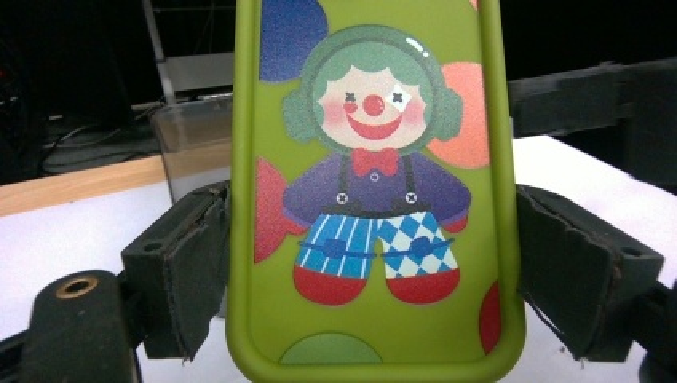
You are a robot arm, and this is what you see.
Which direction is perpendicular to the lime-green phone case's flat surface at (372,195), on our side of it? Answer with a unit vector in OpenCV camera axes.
[0.03, -0.14, -0.99]
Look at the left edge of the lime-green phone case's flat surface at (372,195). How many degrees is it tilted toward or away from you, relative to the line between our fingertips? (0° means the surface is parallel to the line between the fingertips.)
Toward by 2°
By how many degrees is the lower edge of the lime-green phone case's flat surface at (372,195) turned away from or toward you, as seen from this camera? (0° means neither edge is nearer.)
Toward by 7°
